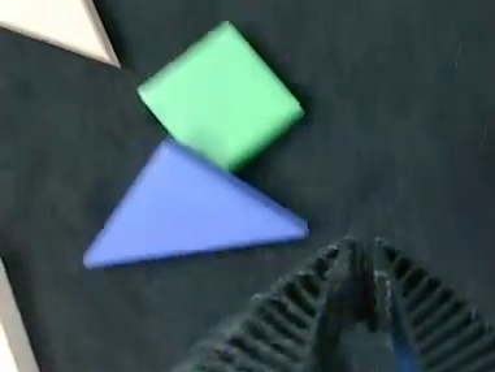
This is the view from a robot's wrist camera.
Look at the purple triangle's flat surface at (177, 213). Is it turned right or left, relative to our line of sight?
Left.
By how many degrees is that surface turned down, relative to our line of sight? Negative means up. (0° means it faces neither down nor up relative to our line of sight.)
2
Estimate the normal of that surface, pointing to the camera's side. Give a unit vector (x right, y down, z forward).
x=-0.26, y=-0.01, z=-0.97
